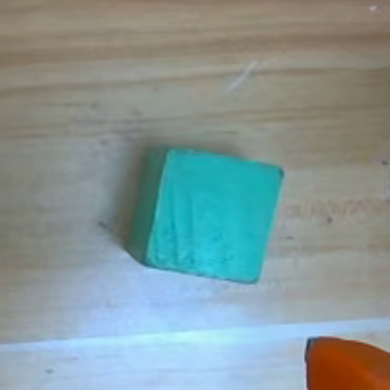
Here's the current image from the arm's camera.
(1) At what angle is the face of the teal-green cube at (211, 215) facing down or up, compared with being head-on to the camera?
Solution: down by 4°
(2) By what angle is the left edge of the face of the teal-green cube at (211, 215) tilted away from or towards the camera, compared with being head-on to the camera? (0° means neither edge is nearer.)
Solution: towards by 14°
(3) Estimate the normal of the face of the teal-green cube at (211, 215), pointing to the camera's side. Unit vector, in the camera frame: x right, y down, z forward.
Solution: (0.22, 0.04, -0.97)
